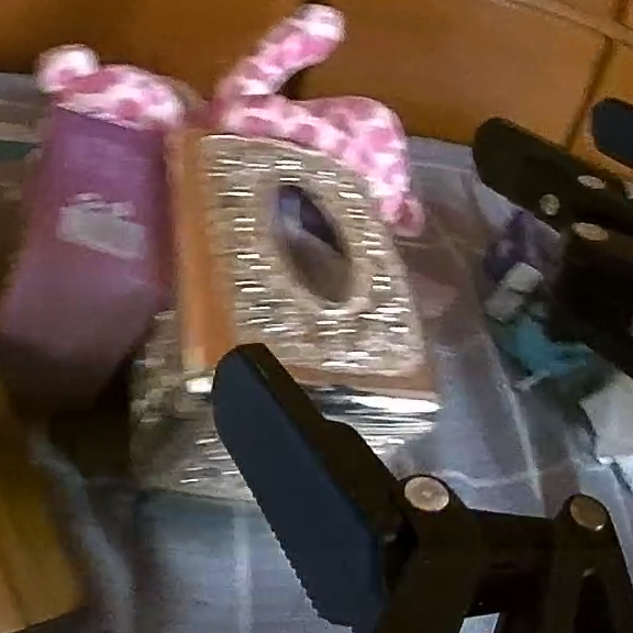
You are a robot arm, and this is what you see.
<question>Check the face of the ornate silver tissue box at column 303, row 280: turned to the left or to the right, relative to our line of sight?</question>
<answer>to the right</answer>
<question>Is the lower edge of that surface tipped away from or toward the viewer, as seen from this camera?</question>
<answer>toward the viewer</answer>
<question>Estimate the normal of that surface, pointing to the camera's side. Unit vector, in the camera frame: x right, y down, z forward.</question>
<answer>(0.42, -0.64, -0.64)</answer>
